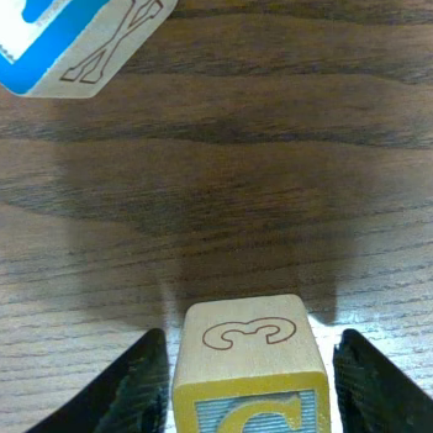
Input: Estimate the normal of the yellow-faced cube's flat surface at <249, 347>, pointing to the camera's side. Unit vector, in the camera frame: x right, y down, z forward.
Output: [-0.13, -0.94, -0.33]
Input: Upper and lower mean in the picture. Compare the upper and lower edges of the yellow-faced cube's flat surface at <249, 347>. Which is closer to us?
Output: The lower edge.
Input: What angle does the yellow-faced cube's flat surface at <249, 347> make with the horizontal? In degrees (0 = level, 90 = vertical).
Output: 86°.
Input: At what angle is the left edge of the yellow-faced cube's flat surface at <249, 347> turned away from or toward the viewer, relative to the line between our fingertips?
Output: Away from the viewer by 6°.
